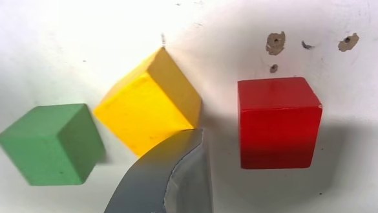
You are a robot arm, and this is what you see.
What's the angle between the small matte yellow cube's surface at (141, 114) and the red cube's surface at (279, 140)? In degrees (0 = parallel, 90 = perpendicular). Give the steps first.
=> Normal (right, down, forward): (-0.12, 0.44, -0.89)
Other normal: (-0.12, 0.44, -0.89)
Result: 0 degrees
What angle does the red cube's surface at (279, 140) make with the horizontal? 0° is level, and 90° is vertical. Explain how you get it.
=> Normal (right, down, forward): (-0.12, 0.44, -0.89)
Up: (-0.12, 0.46, -0.88)
Result: 1 degree
